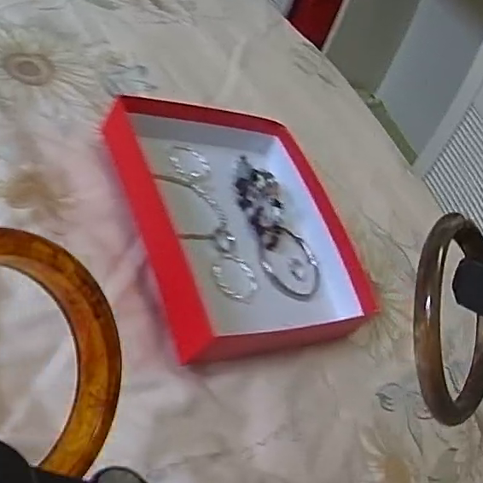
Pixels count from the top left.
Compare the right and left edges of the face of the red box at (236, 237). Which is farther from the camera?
right

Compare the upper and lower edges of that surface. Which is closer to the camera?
lower

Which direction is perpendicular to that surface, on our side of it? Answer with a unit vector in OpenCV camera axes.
x=0.57, y=-0.57, z=-0.60

